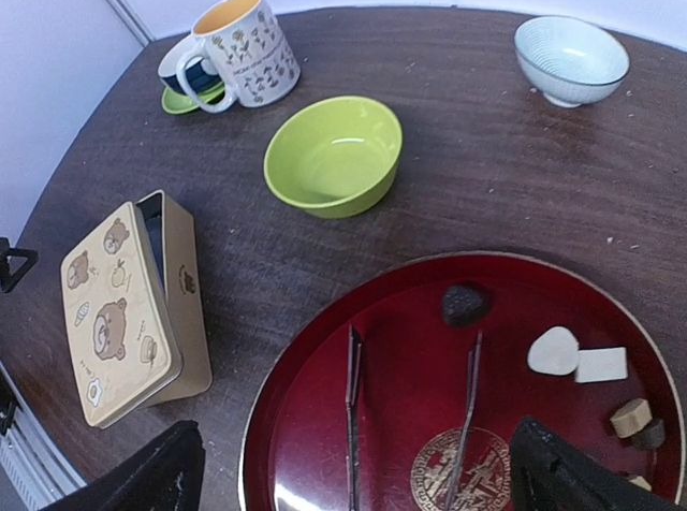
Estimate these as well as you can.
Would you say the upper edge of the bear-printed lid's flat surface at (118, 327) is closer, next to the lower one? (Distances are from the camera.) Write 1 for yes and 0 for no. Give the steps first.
Normal (right, down, forward): [-0.27, -0.40, -0.87]
Result: 0
